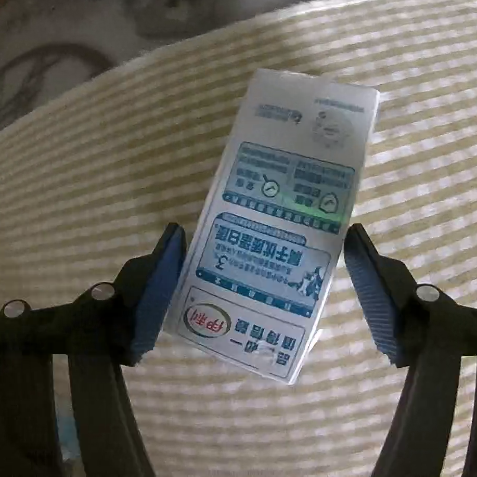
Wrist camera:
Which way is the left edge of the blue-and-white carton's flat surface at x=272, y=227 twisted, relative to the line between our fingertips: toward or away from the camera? away
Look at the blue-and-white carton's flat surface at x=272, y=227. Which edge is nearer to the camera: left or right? right
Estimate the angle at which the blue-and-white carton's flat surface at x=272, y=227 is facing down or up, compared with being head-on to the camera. up by 5°
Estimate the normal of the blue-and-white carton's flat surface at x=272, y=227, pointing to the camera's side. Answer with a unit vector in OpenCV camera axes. x=-0.31, y=-0.06, z=-0.95
